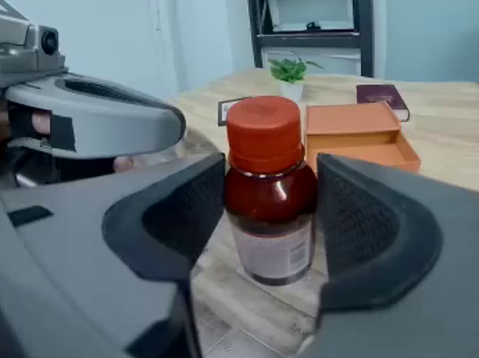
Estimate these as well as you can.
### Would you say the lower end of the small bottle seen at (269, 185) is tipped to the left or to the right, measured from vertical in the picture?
To the right.

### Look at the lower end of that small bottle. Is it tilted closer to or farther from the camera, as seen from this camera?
Farther from the camera.

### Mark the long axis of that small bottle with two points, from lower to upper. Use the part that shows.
(284, 284) and (257, 97)

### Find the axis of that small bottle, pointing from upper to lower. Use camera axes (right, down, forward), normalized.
[0.15, 0.83, 0.53]

